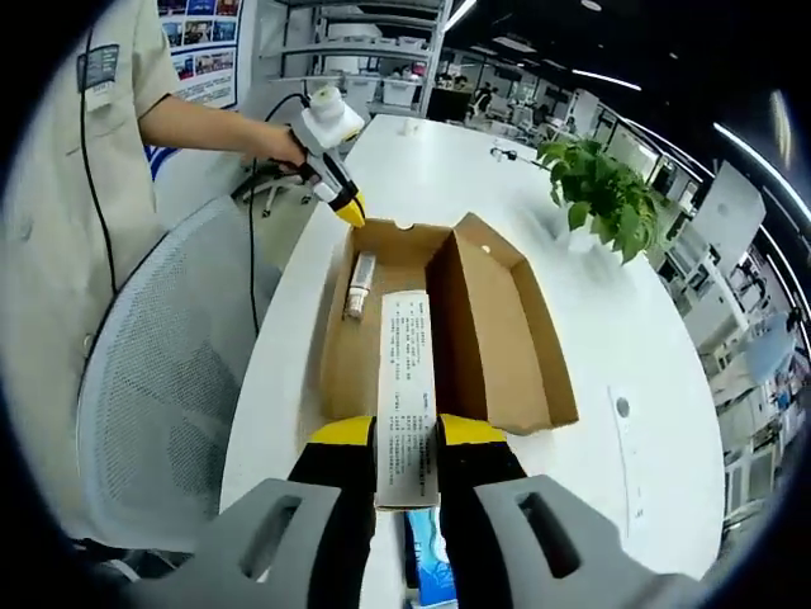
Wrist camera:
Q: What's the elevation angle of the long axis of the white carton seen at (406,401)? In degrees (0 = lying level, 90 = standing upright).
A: 3°.
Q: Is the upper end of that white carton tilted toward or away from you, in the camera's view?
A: Away.
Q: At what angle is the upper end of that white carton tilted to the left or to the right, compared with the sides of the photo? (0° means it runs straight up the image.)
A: 1° right.
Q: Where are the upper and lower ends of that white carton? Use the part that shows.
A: (408,290) and (404,510)
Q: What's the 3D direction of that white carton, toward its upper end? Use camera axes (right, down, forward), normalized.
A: (0.02, -0.74, 0.67)
